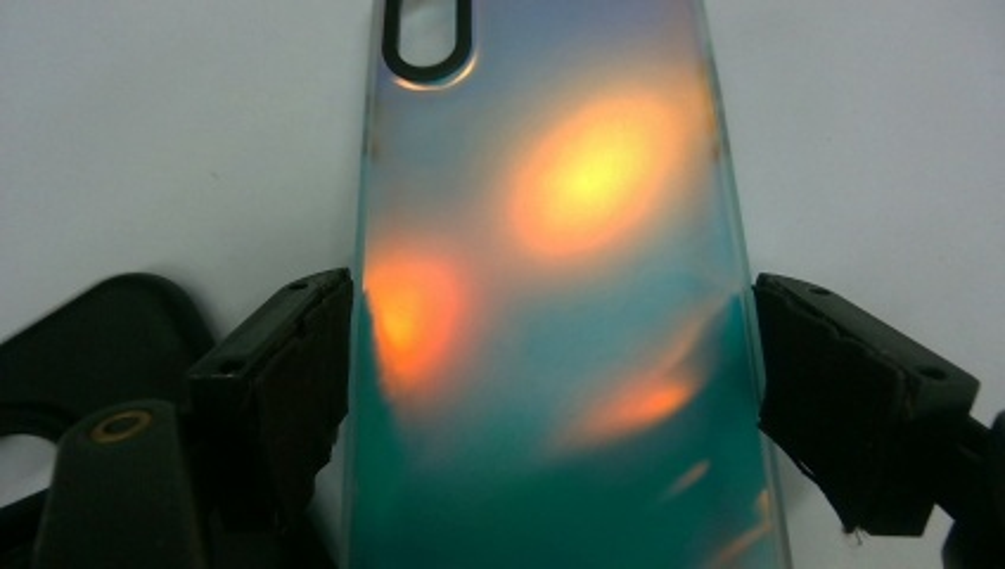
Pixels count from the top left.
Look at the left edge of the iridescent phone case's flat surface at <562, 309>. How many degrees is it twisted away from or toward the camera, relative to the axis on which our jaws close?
away by 4°

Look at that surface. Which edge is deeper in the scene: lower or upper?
upper

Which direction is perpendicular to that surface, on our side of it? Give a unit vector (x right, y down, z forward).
(-0.06, -0.23, -0.97)

